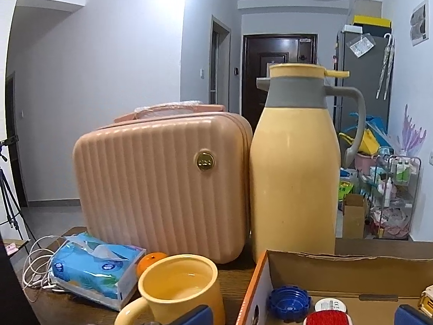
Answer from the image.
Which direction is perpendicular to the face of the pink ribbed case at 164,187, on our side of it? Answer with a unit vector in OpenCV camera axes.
[-0.26, 0.21, -0.94]
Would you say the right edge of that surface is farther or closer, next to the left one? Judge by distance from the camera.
closer
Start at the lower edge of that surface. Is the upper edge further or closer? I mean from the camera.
closer
